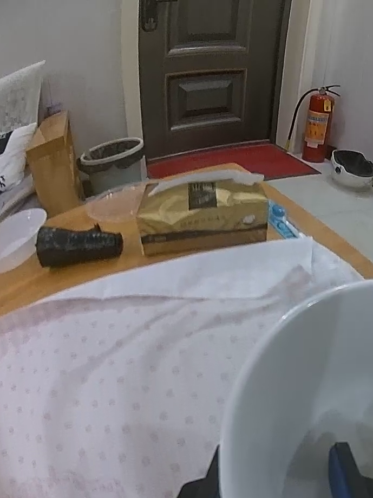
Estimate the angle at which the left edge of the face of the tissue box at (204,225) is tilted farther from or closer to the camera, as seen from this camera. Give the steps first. Normal (right, down, forward): (0.04, 0.51, -0.86)
Result: 5° closer
